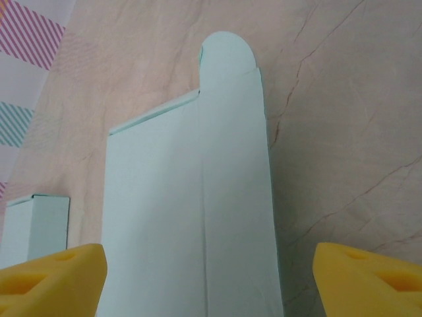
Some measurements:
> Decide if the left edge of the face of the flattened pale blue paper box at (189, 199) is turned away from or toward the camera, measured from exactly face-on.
Away from the camera
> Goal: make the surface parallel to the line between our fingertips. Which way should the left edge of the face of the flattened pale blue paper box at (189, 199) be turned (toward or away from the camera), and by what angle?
Turn it 39° toward the camera
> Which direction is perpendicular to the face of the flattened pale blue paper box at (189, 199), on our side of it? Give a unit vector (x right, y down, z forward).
(-0.61, -0.15, -0.77)
